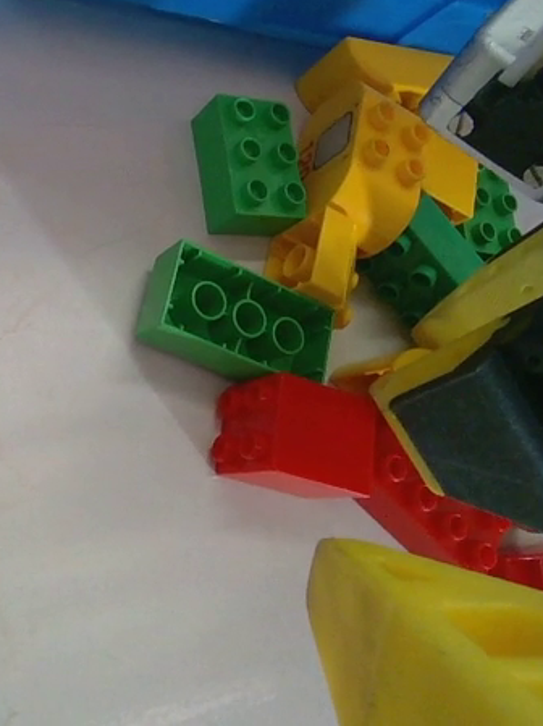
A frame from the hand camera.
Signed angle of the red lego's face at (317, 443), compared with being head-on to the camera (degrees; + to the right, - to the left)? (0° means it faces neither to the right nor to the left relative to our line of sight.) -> 40
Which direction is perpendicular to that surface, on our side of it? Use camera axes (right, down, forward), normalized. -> (0.59, -0.20, -0.78)
